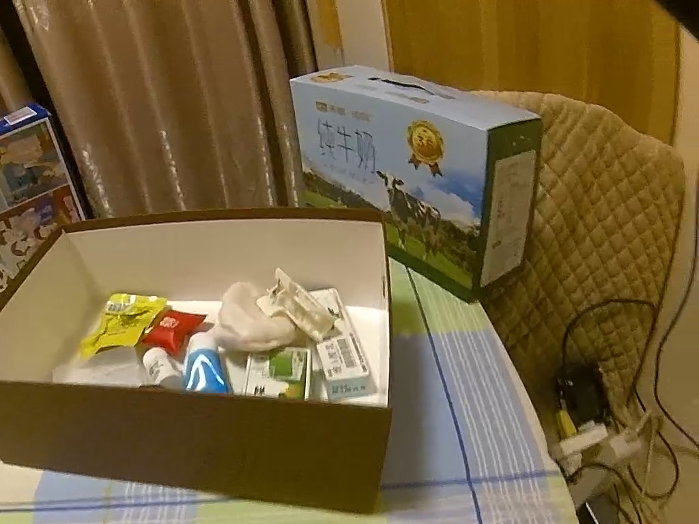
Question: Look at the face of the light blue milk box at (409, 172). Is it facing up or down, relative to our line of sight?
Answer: down

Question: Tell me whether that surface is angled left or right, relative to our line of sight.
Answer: left

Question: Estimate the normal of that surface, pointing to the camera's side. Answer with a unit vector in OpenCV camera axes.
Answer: x=-0.71, y=0.36, z=-0.60

